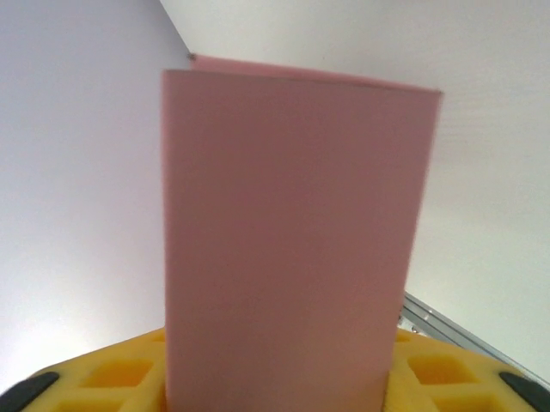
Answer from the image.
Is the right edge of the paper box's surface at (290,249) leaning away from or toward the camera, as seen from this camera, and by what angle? away by 8°
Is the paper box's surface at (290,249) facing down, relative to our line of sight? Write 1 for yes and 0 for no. 1
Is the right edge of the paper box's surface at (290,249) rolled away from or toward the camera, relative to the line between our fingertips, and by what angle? away by 6°
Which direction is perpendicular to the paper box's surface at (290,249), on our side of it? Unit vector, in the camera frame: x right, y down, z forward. (0.09, 0.21, -0.97)
